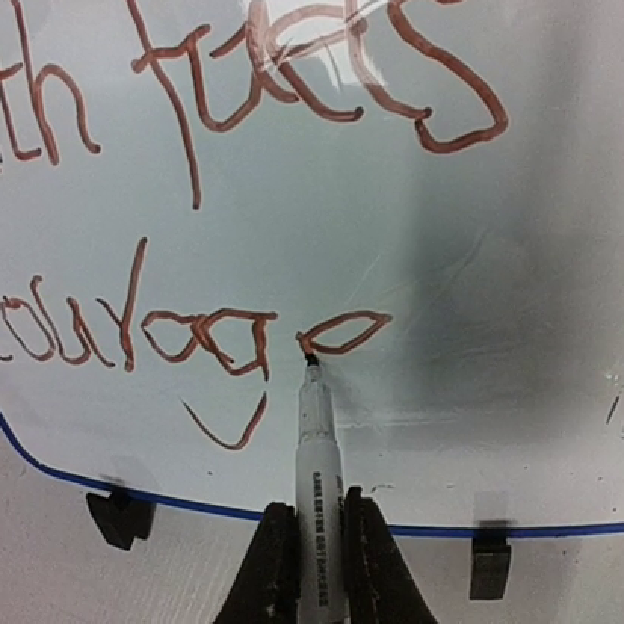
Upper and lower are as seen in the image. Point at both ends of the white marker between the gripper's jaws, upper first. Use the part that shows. (314, 355) and (324, 623)
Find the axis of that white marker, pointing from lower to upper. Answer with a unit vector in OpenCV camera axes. (-0.01, -0.45, 0.89)
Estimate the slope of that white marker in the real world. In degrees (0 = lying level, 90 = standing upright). 37 degrees
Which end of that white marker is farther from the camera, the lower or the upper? Upper
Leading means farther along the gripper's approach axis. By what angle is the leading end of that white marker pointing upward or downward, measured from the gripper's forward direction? Down by 5 degrees
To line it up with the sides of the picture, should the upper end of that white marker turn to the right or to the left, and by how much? Turn it right by 2 degrees
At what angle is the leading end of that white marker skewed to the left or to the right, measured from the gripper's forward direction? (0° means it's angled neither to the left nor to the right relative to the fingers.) Left by 1 degree
